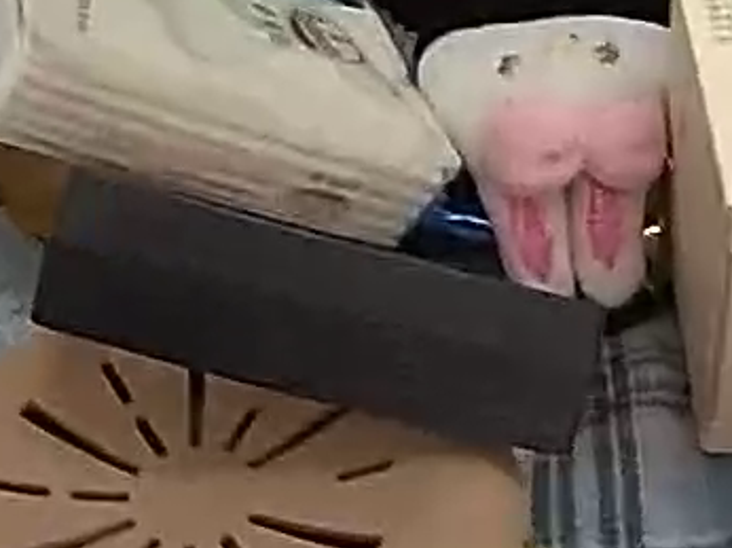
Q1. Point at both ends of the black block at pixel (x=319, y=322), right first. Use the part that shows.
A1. (x=591, y=396) and (x=50, y=236)

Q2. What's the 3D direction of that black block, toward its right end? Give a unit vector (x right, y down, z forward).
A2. x=0.95, y=0.28, z=0.15

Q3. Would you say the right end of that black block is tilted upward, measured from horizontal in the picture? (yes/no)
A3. No.

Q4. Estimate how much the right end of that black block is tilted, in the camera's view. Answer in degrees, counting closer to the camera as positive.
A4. -8

